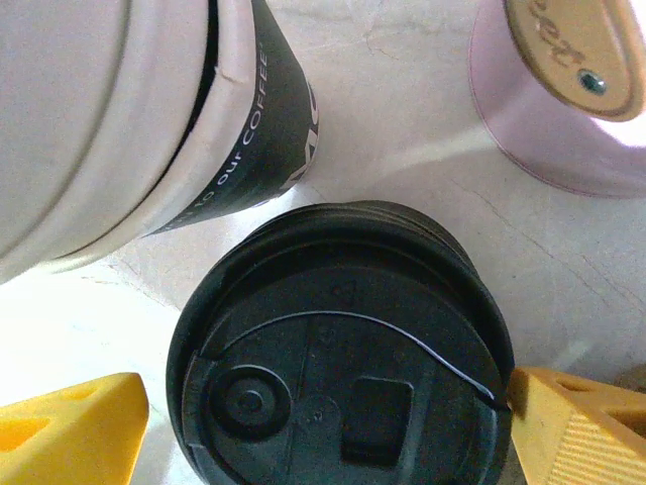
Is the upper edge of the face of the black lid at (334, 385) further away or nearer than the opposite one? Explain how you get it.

Normal (right, down, forward): x=-0.05, y=0.15, z=-0.99
Result: Nearer

